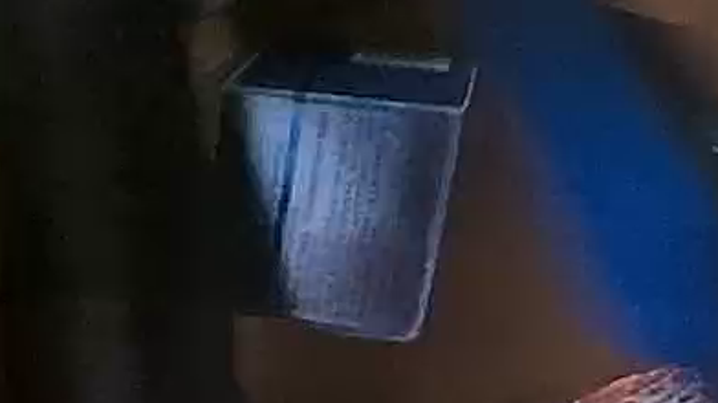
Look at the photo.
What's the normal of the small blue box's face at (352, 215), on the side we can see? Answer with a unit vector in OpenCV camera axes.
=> (-0.12, 0.29, -0.95)
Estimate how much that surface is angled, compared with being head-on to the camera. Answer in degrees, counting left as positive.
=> 7
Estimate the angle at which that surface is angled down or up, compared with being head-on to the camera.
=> 17 degrees down
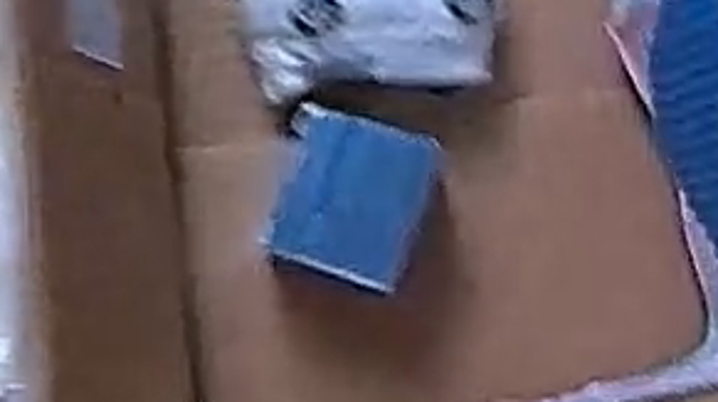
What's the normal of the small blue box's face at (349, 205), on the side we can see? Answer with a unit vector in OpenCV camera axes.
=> (0.05, -0.08, -1.00)
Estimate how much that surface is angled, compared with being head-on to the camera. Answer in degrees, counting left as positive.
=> -2
